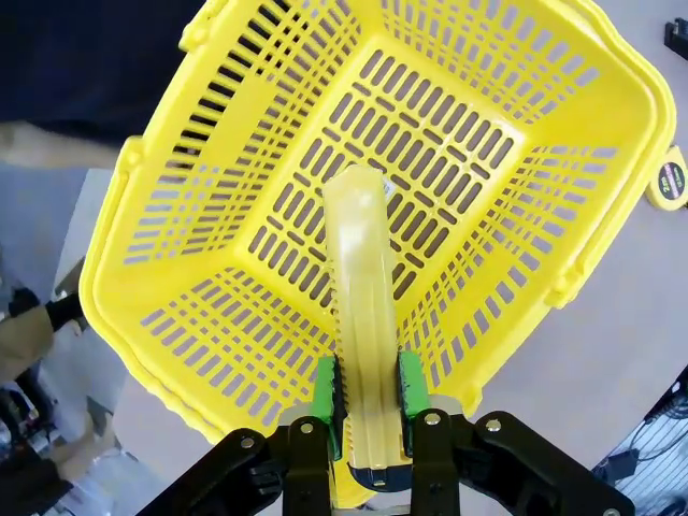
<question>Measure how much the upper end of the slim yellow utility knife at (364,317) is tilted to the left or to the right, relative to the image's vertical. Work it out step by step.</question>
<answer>Ends: upper (349,165); lower (377,469)
Result: Left by 5°</answer>
